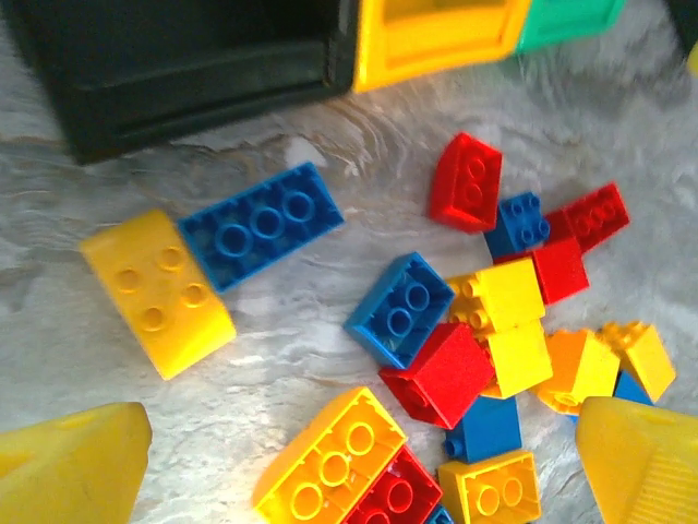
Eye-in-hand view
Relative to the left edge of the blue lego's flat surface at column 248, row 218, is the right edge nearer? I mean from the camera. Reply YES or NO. NO
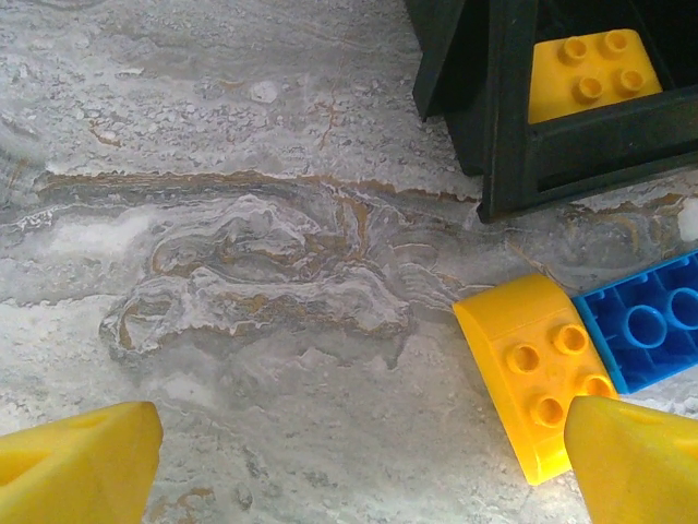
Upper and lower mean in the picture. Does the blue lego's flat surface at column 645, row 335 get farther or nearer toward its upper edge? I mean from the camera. farther
